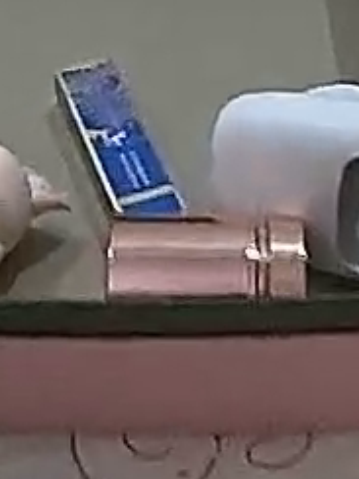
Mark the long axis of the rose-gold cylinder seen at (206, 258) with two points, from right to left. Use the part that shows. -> (307, 256) and (104, 258)
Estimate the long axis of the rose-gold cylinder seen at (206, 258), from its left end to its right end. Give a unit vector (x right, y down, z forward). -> (1.00, 0.00, -0.04)
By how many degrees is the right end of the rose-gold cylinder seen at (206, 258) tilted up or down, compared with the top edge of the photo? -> Up by 1°
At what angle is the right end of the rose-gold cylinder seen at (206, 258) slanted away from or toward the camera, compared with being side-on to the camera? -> Toward by 1°
